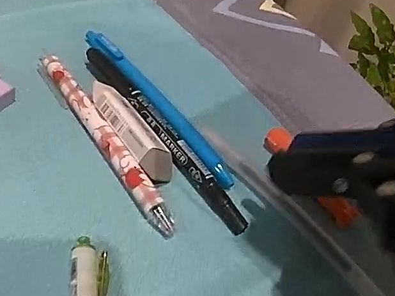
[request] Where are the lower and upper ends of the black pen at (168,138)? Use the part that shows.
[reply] (242,232) and (87,49)
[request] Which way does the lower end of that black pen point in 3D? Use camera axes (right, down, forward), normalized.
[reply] x=0.59, y=0.69, z=-0.42
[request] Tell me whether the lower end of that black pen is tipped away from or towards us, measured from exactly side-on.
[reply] Towards
